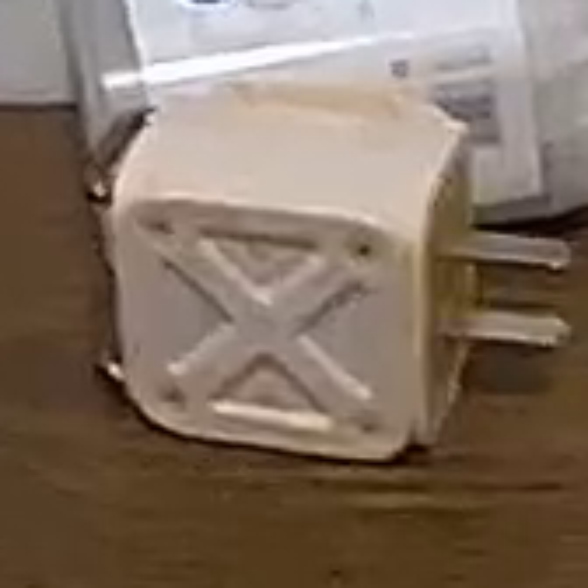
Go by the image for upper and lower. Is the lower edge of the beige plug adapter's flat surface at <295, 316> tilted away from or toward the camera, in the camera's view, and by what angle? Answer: 33° away from the camera
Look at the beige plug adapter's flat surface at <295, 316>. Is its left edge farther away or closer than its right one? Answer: farther away
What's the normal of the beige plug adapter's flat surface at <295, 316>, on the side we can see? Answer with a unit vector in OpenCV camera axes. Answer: x=-0.27, y=0.52, z=-0.81
